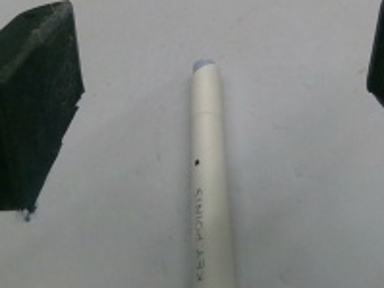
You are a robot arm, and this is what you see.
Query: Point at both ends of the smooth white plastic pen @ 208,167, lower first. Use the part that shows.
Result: 213,287 and 203,60
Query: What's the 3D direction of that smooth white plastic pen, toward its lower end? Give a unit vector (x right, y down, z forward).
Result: x=0.02, y=0.86, z=-0.51
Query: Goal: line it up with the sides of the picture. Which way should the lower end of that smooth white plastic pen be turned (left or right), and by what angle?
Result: Turn it left by 3 degrees.
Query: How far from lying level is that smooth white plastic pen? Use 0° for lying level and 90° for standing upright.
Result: 1 degree.
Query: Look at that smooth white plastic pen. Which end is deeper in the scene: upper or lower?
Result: The upper end.
